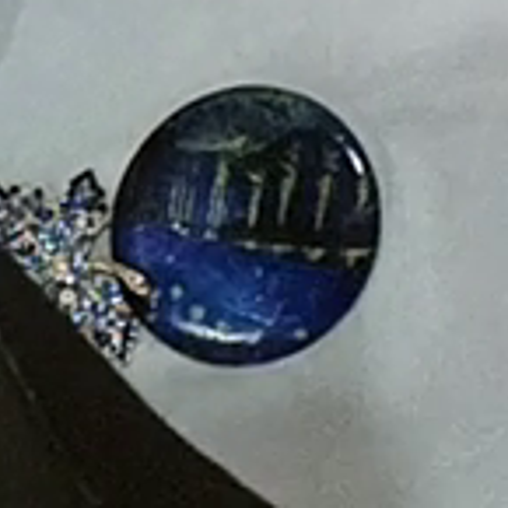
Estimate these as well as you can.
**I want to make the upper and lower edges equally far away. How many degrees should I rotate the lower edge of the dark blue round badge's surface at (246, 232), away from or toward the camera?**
turn it 1 degree away from the camera

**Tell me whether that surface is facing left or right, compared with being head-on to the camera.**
left

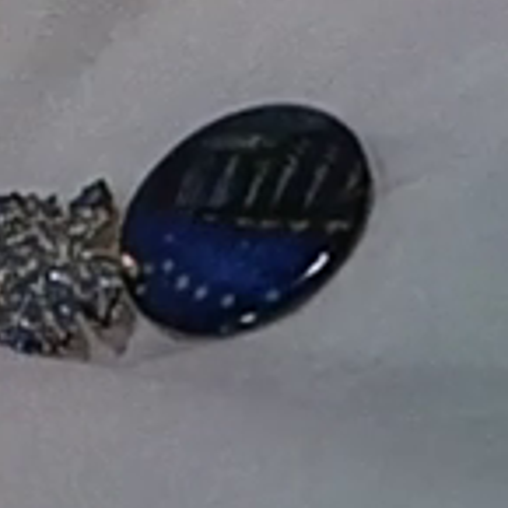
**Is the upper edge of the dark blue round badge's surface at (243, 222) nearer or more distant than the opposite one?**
more distant

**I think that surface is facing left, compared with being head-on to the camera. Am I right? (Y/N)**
Y

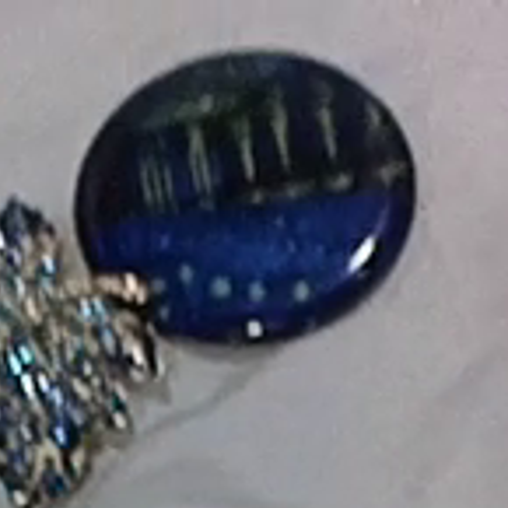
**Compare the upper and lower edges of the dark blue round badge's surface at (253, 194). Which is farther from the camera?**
upper

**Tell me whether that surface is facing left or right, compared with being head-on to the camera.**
left

